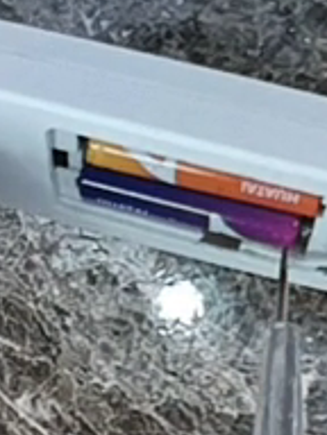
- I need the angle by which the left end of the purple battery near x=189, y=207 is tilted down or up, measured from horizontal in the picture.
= 13 deg up
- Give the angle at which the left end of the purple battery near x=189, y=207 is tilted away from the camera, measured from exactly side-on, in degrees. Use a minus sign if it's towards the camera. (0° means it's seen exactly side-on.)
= 7
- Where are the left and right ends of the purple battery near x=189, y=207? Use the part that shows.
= x=77, y=181 and x=301, y=232
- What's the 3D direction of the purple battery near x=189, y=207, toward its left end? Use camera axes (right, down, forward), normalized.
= [-0.96, -0.22, 0.15]
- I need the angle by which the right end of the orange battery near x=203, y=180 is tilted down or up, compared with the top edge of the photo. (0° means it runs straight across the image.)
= 14 deg down
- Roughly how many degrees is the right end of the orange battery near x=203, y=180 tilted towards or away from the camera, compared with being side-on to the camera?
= 5 deg towards the camera
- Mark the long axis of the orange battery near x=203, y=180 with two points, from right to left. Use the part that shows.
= x=321, y=208 and x=85, y=151
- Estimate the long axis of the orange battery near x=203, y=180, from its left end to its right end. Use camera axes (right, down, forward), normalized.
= [0.96, 0.24, -0.13]
